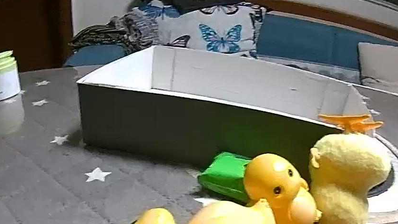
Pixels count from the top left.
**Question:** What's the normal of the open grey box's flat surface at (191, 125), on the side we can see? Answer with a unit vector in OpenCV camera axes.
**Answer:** x=-0.28, y=0.38, z=-0.88

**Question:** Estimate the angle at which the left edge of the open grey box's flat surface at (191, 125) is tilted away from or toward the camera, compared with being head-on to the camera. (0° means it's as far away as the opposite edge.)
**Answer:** Away by 19°.

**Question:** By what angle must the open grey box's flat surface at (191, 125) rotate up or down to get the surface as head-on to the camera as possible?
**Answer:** Turn it up by 26°.

